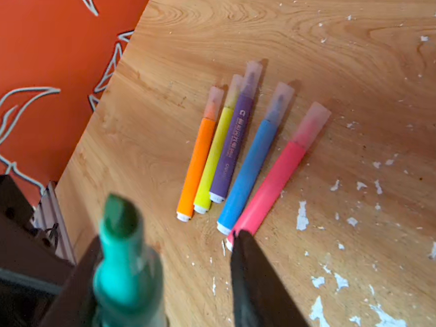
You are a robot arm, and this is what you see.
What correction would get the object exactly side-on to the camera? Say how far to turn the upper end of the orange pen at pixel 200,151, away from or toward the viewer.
Turn it 8 degrees toward the viewer
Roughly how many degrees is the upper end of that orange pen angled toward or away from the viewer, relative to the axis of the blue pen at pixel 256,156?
11 degrees away
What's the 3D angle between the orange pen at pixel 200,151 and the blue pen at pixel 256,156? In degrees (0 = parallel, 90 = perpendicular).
15 degrees
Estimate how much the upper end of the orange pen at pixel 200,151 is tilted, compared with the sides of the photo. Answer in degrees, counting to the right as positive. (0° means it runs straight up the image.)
16
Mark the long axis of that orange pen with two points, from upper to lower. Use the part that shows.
218,87 and 181,220
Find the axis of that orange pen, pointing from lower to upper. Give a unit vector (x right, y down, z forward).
x=0.29, y=-0.95, z=0.12
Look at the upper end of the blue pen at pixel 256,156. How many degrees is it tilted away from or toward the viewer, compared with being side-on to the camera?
0 degrees
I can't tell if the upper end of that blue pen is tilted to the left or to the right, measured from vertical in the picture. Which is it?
Right
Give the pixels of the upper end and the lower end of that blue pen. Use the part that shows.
288,84 and 222,233
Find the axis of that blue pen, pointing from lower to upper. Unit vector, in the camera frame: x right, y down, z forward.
x=0.46, y=-0.89, z=-0.06
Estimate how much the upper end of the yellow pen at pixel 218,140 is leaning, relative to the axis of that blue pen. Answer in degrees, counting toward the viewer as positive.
-8
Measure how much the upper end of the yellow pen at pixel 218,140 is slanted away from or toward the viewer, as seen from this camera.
8 degrees away
